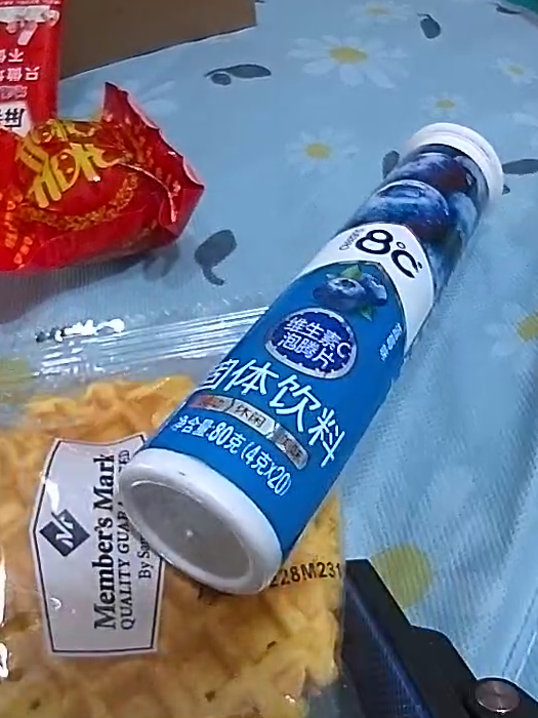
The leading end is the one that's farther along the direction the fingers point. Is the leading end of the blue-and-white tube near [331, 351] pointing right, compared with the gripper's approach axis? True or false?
true
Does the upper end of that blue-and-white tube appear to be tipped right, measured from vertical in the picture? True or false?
true
